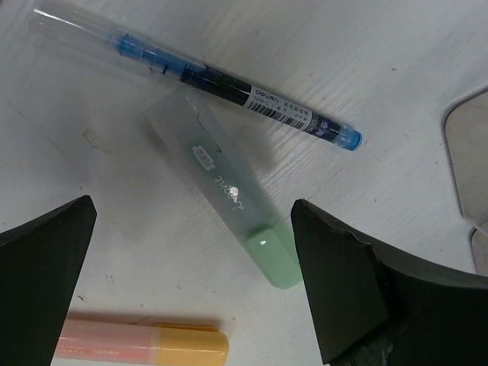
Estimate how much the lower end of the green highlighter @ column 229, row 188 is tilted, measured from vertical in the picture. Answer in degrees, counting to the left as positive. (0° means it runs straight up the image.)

-35

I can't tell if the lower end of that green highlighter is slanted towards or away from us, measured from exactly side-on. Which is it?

Away from us.

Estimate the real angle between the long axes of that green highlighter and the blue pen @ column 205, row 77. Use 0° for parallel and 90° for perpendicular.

35°.

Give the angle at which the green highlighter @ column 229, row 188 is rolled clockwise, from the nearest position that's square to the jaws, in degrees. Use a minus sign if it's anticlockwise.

-35

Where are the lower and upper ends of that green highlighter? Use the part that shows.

column 296, row 284 and column 166, row 96

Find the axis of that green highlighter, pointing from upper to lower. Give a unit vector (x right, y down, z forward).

(0.48, 0.73, 0.48)

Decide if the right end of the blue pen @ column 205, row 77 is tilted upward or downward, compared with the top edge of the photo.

Downward.

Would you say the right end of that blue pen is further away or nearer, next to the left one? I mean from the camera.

Further away.

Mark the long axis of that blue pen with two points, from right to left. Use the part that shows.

column 360, row 144 and column 35, row 6

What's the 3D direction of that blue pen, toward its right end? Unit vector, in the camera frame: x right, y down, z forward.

(0.89, 0.32, 0.32)

